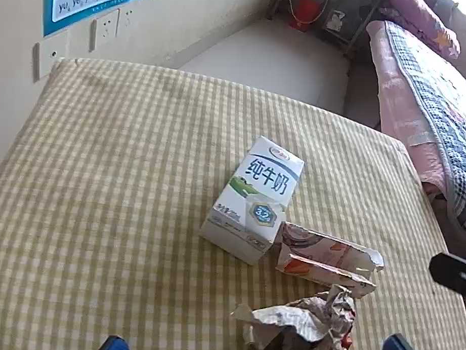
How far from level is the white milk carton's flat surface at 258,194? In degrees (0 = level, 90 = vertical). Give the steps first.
Normal (right, down, forward): [0.35, -0.63, -0.69]
Up: [0.31, -0.64, -0.70]
Result: 2°
